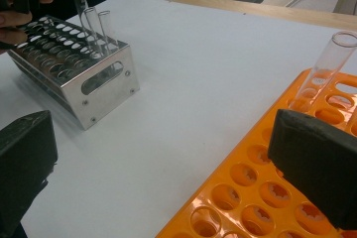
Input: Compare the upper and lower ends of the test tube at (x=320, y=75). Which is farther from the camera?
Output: lower
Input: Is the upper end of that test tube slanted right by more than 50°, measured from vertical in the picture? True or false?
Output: false
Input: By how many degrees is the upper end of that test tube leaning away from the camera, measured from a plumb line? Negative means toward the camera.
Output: -13
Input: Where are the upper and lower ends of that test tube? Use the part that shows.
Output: (x=350, y=32) and (x=296, y=111)
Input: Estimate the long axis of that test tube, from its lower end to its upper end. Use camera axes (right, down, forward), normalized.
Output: x=-0.12, y=-0.48, z=-0.87
